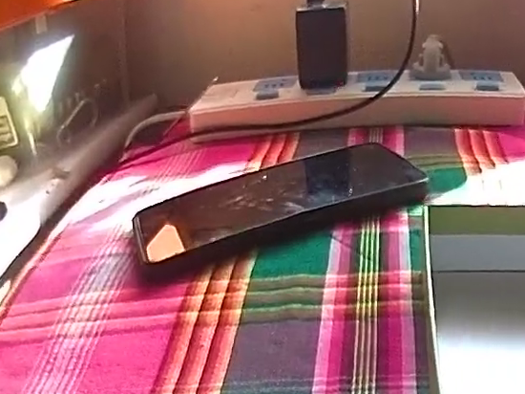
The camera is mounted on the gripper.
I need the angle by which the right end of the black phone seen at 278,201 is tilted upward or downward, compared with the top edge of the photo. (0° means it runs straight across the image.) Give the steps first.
Ends: right 423,163; left 137,250
Result: 17 deg upward
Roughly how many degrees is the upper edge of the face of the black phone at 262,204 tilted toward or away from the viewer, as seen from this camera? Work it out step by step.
Normal (right, down, forward): [-0.16, -0.89, -0.43]
Result: 64 deg away from the viewer
